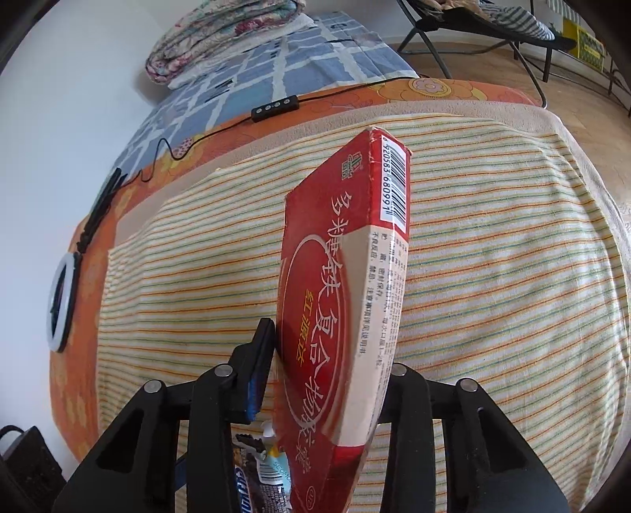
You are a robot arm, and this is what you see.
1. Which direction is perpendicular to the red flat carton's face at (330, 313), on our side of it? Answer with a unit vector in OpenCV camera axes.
[-0.89, -0.15, -0.44]
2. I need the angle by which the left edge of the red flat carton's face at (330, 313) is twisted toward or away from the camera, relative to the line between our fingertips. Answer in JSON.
{"direction": "away", "degrees": 64}
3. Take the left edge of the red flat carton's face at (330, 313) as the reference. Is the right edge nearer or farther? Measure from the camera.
Nearer
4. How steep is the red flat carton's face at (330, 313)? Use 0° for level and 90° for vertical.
46°
